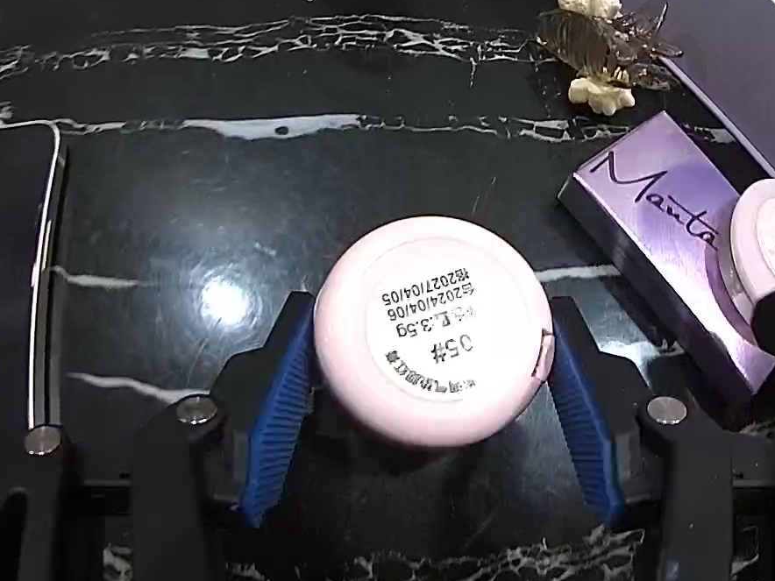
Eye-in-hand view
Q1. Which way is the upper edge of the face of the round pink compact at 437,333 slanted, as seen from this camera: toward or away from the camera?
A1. away

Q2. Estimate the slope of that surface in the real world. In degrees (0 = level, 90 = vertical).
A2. 3 deg

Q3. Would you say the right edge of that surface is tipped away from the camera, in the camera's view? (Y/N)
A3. Y

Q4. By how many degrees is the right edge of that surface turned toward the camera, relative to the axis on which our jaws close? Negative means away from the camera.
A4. -8

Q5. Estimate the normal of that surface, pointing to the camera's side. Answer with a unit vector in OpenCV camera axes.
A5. [0.09, -0.29, -0.95]

